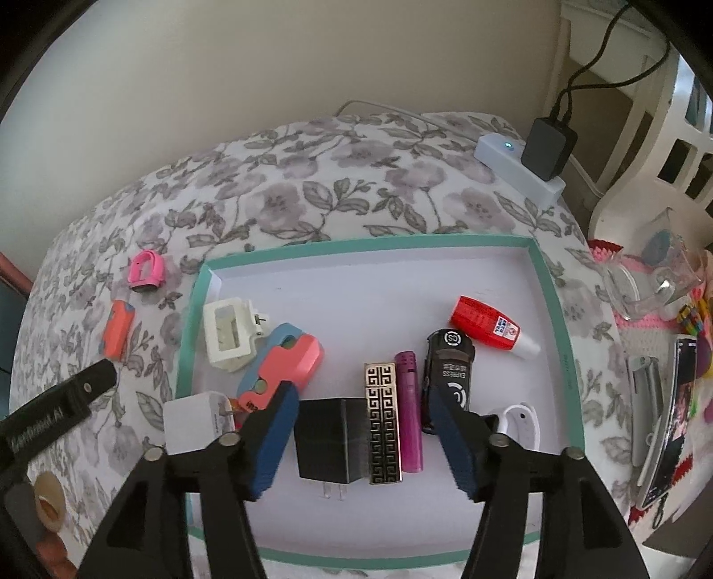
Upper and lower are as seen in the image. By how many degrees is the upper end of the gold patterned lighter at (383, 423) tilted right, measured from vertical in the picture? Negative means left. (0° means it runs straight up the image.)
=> -3
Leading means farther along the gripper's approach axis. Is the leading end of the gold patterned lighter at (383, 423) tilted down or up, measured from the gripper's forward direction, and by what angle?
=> Up by 52 degrees.
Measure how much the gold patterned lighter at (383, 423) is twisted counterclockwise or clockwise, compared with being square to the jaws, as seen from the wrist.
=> Counterclockwise by 3 degrees.
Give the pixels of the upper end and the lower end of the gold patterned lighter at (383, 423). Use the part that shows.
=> (380, 363) and (386, 483)
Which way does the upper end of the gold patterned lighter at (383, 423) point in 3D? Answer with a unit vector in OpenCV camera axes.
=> x=-0.03, y=-0.88, z=0.48
